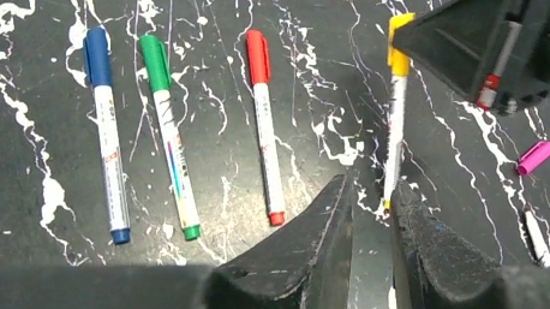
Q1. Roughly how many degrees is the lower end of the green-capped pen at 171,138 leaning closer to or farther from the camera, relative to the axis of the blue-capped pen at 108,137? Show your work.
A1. Ends: lower 193,239; upper 149,34
Axis, upper to lower (right, down, forward): (0.25, 0.94, -0.22)
Other ends: lower 123,243; upper 93,28
Other axis, upper to lower: (0.21, 0.95, -0.22)
Result: closer by 1°

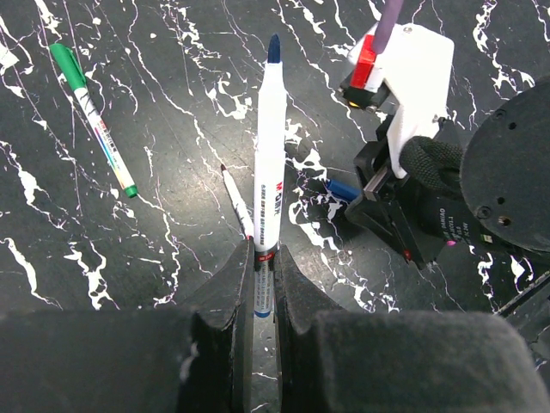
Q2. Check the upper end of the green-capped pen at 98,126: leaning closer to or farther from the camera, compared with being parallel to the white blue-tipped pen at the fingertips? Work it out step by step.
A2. Ends: upper 57,43; lower 133,196
Axis, lower to upper (right, down, forward): (-0.44, -0.90, -0.03)
Other ends: upper 277,34; lower 261,317
Other axis, lower to upper: (0.06, -0.78, -0.62)
Result: farther

